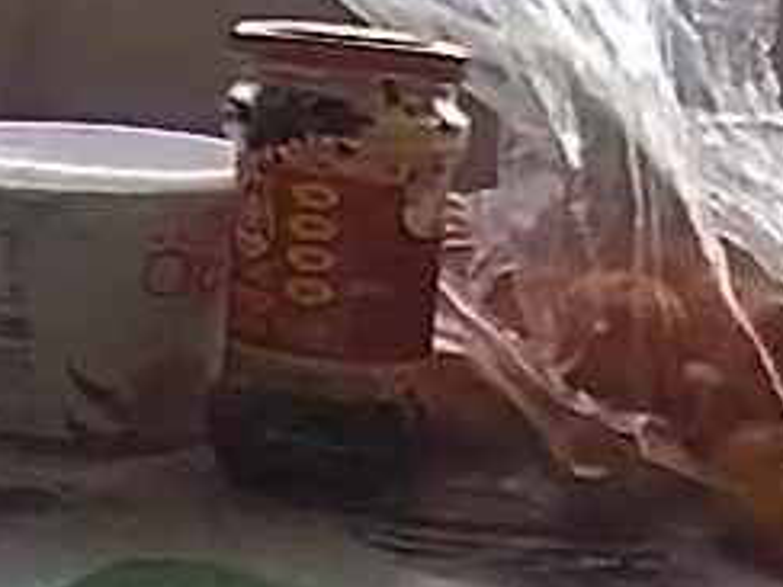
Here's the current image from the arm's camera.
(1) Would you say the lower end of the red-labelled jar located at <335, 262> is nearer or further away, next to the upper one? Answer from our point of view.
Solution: Further away.
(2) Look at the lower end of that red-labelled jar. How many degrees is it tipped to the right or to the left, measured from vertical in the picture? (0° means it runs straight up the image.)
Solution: Left by 7°.
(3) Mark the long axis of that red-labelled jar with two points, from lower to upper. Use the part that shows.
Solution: <304, 500> and <364, 27>
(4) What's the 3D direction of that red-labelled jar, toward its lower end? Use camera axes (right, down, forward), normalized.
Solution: x=-0.15, y=0.97, z=0.19
